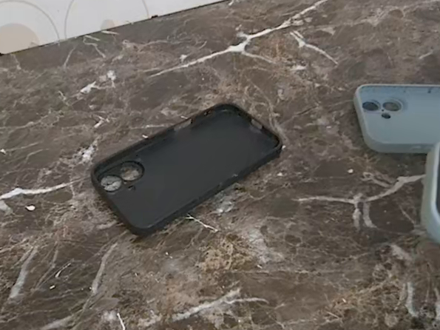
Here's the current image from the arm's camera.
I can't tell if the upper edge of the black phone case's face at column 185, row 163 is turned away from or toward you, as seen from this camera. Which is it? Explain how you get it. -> Normal (right, down, forward): [0.07, -0.74, -0.67]
Result: away from me
